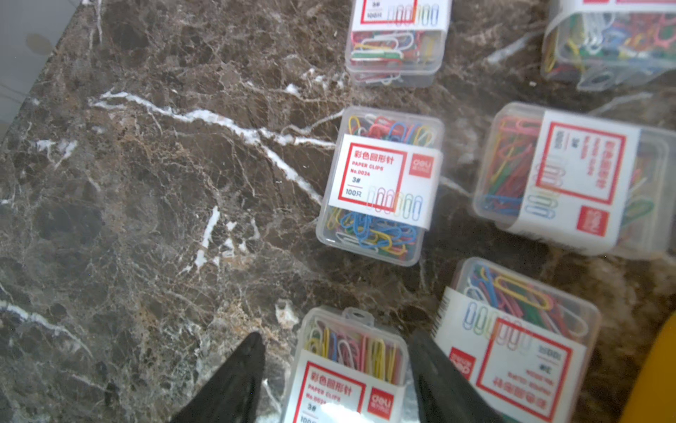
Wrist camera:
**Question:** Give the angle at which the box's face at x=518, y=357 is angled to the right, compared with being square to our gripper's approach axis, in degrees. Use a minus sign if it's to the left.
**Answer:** -14

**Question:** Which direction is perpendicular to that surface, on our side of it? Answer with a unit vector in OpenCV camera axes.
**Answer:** [-0.20, -0.16, -0.97]

